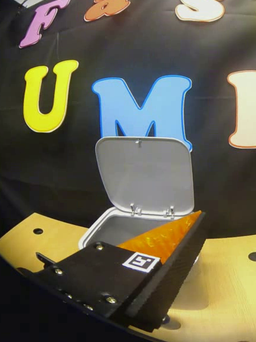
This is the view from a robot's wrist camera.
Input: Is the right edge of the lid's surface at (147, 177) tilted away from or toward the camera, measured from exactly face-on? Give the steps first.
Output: Normal (right, down, forward): x=-0.29, y=0.53, z=-0.80
Result: toward the camera
